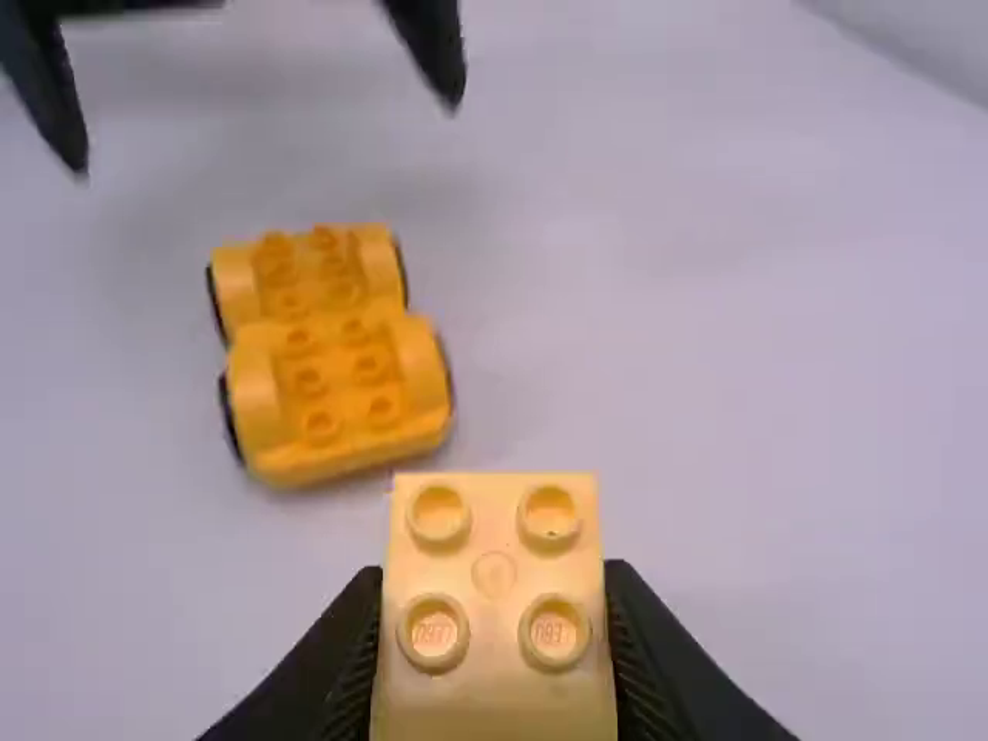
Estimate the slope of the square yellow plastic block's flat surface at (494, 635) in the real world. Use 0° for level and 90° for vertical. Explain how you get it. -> Normal (right, down, forward): [0.01, -0.55, -0.84]
Up: [0.08, -0.66, -0.74]
Result: 10°
